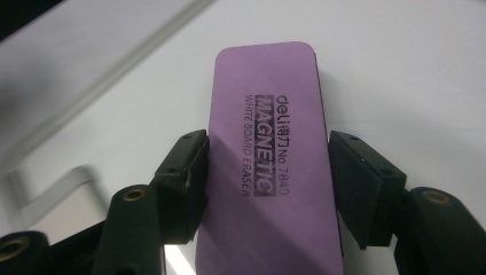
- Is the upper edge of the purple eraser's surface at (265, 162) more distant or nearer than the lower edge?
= more distant
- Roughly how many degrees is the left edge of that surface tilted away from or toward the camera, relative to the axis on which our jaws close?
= away from the camera by 7 deg
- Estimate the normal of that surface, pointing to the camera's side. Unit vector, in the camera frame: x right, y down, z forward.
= [-0.12, -0.43, -0.90]
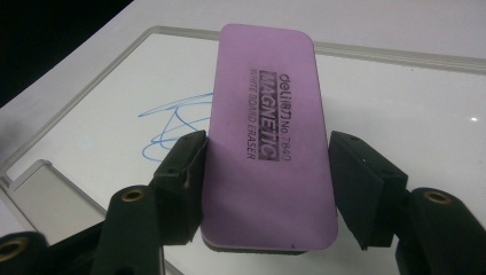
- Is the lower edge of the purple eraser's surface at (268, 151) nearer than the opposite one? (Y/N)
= Y
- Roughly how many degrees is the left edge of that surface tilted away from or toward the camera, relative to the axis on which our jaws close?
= toward the camera by 2 deg
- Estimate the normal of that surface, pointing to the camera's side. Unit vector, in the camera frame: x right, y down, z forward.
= [0.05, -0.41, -0.91]
